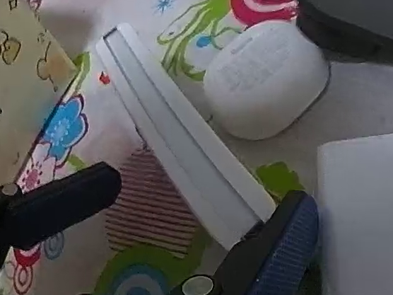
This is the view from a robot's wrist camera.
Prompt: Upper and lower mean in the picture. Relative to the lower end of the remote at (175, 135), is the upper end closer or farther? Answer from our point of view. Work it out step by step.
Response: Ends: upper (110, 30); lower (253, 232)
Axis, lower to upper (right, down, forward): [-0.47, -0.58, 0.67]
Result: Farther

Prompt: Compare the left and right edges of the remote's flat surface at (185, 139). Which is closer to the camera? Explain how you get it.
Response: Normal (right, down, forward): [-0.45, -0.50, -0.74]
Result: Right

